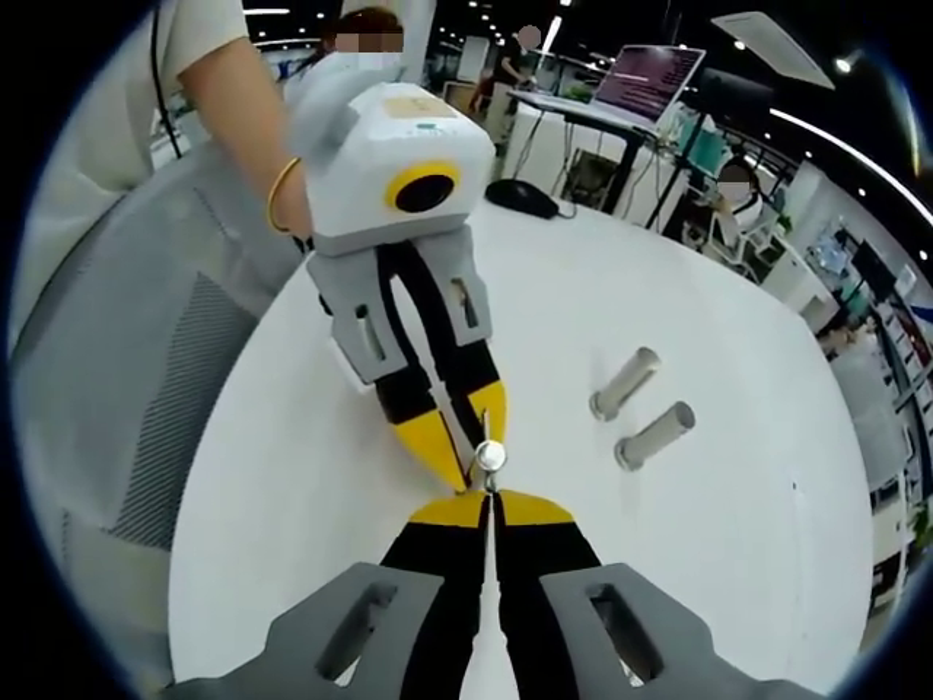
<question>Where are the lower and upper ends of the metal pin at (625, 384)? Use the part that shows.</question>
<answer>(594, 415) and (654, 353)</answer>
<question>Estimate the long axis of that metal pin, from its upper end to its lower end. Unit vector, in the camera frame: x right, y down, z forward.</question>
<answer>(-0.16, 0.62, 0.77)</answer>
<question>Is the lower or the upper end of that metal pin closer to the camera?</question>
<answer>the upper end</answer>
